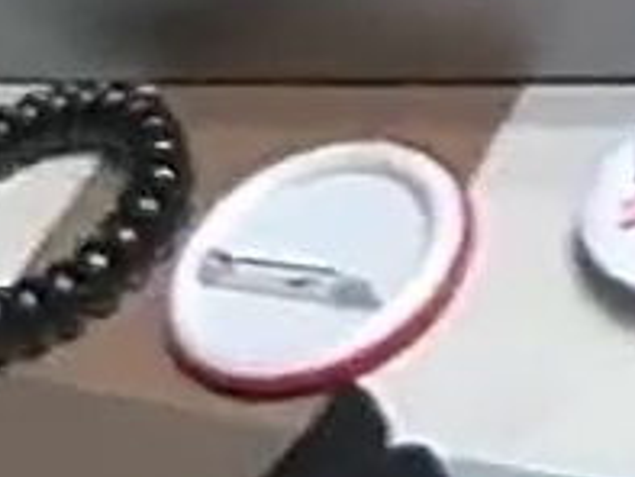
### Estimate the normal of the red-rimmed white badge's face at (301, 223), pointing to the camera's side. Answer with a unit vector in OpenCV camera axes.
(-0.36, -0.70, -0.62)

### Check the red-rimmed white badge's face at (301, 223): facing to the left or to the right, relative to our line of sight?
To the left.

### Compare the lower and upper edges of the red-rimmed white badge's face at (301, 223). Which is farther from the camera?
The upper edge.

